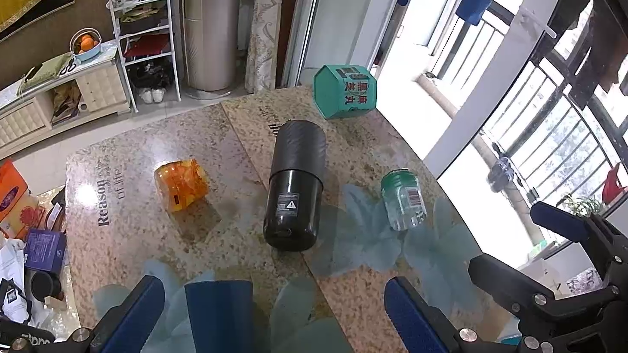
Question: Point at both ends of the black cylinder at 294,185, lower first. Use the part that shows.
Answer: 284,250 and 304,120

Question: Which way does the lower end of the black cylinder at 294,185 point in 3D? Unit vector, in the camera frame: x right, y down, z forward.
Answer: (-0.10, 0.84, -0.53)

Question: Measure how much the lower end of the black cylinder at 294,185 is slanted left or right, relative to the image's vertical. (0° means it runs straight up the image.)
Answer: 9 deg left

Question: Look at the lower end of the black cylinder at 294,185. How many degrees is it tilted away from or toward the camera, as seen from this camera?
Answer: 31 deg toward the camera

